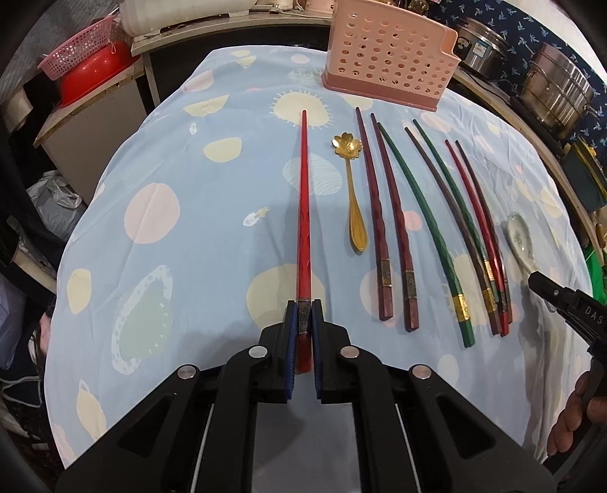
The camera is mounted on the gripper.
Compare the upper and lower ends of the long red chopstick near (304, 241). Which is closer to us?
Lower
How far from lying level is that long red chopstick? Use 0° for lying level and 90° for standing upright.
3°
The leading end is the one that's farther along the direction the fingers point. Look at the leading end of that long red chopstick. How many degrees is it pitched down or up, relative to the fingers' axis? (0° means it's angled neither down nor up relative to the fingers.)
45° up
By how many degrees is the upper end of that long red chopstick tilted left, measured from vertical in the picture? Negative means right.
0
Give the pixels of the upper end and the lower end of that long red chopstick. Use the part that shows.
(304, 110) and (303, 372)
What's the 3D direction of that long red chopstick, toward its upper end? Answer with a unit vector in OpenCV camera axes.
[0.00, -0.87, 0.50]
